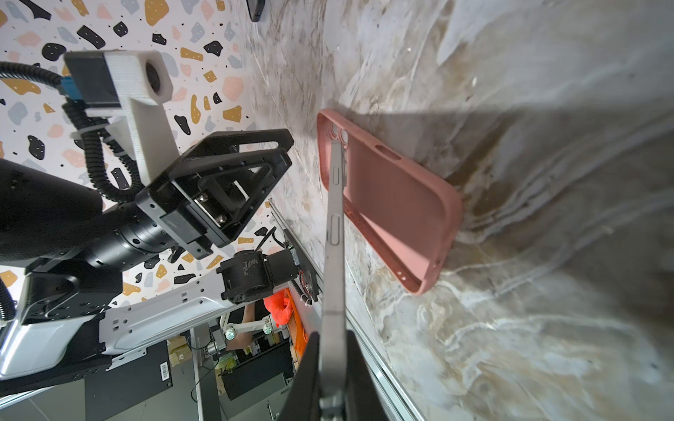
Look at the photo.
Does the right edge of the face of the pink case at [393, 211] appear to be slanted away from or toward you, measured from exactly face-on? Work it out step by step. Normal (right, down, forward): [-0.89, 0.30, -0.35]
Result: Toward
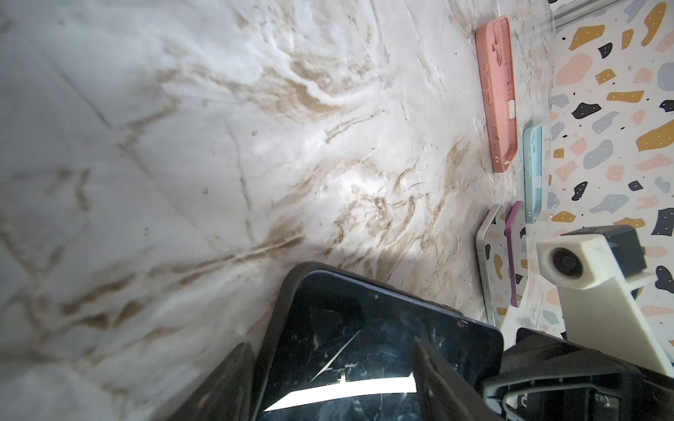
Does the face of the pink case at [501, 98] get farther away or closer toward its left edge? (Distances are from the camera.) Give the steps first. Normal (right, down, forward): [0.67, -0.02, -0.74]
Result: Closer
